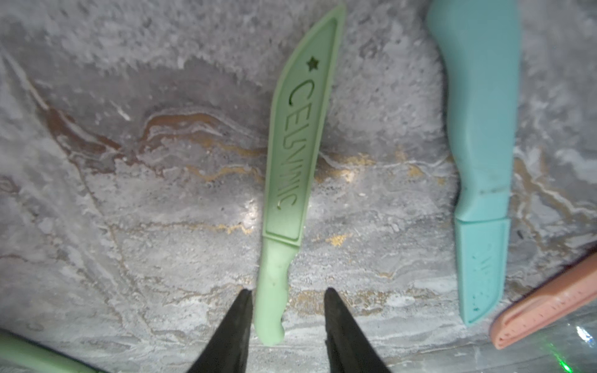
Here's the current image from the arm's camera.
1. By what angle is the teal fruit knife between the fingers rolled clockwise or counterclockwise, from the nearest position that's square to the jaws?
8 degrees CW
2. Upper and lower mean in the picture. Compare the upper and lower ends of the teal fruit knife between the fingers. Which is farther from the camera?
lower
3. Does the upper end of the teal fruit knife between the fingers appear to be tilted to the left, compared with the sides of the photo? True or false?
false
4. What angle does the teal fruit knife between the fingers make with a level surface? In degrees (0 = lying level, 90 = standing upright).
0 degrees
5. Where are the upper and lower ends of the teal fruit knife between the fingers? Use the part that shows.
(317, 0) and (264, 344)
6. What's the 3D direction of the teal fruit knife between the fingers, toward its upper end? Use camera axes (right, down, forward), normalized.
[0.16, -0.85, -0.50]
